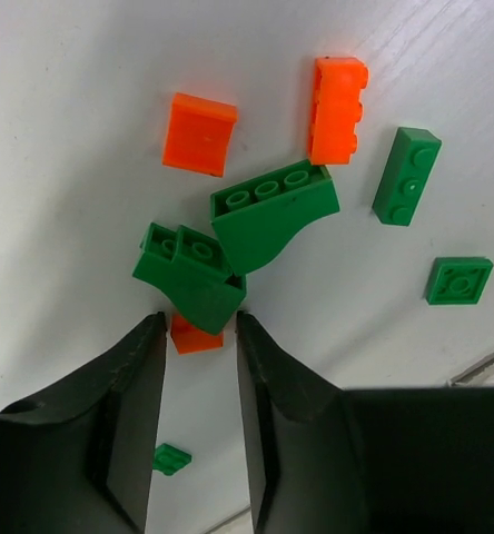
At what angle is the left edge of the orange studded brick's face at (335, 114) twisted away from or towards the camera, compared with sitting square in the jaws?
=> away by 3°
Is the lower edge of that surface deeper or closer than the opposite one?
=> deeper
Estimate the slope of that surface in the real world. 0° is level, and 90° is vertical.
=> 4°
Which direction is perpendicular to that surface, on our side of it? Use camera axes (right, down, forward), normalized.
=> x=0.01, y=0.54, z=-0.84
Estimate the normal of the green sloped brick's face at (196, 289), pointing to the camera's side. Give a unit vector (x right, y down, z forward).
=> x=0.03, y=0.59, z=-0.81
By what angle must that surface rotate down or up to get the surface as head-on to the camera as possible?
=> turn it up by 39°
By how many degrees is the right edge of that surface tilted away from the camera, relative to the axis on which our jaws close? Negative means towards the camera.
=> -2
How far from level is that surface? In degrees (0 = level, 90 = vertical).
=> 2°
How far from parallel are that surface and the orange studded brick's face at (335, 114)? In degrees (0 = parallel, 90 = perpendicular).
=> 4°
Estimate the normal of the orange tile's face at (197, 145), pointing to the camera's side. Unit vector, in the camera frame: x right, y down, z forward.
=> x=0.14, y=0.35, z=-0.93
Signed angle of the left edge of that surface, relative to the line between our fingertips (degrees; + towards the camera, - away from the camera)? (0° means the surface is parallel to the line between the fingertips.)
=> 4
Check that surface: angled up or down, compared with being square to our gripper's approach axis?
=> up
